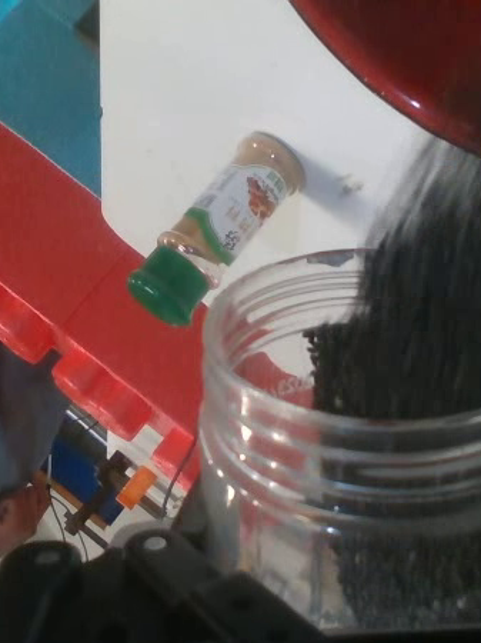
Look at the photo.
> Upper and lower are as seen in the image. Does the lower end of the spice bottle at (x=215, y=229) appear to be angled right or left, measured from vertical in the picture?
Left
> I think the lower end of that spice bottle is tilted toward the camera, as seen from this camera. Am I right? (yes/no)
Yes
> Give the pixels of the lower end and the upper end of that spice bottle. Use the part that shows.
(x=148, y=309) and (x=285, y=145)
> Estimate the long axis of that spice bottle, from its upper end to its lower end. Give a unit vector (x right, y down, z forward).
[-0.60, 0.75, -0.27]
